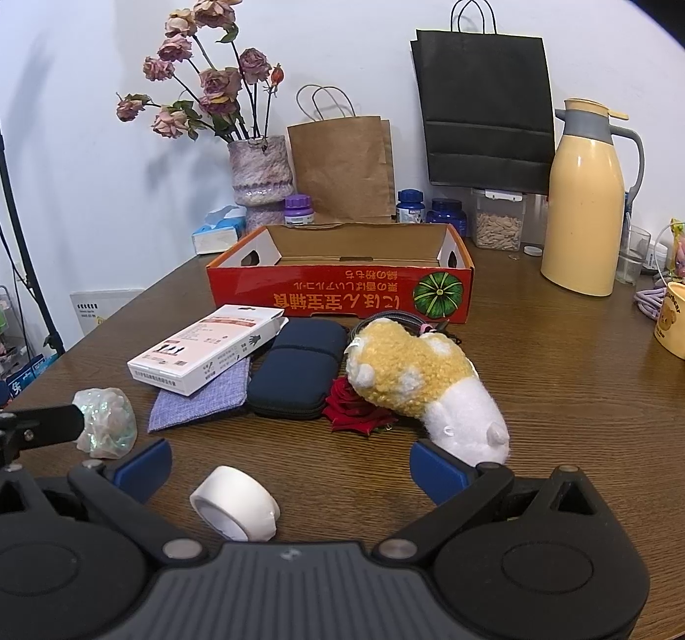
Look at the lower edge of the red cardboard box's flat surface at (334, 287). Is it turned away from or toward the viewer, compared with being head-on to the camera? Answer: away
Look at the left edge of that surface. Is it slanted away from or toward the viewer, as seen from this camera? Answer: away
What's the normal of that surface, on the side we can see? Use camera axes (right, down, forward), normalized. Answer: [-0.15, 0.50, -0.85]
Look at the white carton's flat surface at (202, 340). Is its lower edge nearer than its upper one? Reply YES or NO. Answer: YES
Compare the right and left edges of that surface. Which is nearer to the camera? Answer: right
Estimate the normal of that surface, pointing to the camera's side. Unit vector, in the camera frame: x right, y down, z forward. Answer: [-0.11, -0.92, -0.38]
